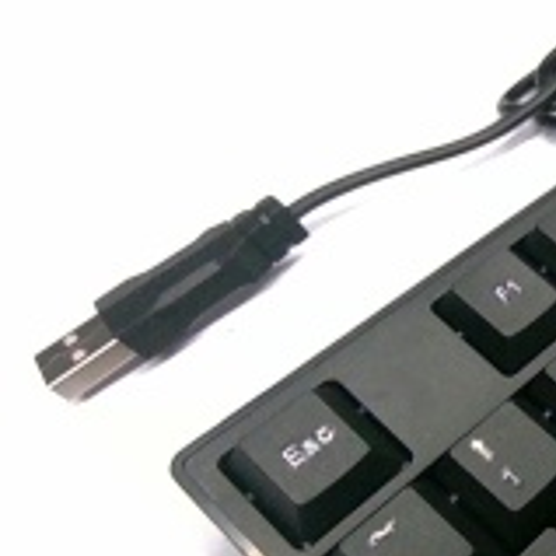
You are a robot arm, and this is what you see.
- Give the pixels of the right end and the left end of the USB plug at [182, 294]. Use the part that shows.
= [296, 215] and [49, 384]
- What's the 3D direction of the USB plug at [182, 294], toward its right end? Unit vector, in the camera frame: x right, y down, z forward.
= x=0.76, y=-0.64, z=0.08
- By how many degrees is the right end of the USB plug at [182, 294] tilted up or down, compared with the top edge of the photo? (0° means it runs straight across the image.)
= 34 deg up.
